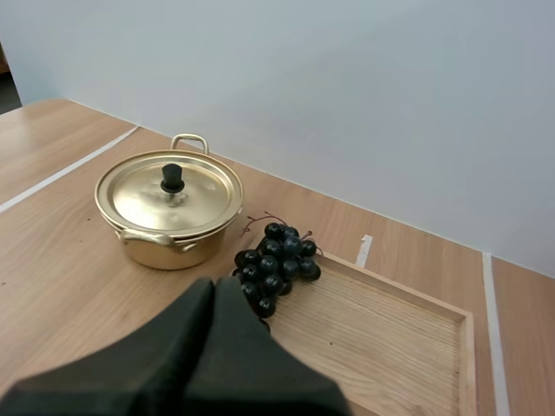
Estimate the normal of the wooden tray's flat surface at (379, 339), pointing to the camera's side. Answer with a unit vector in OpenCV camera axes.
[0.15, -0.76, -0.63]
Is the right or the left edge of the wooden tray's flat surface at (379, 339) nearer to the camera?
Left.
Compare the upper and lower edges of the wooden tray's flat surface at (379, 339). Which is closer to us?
Lower.
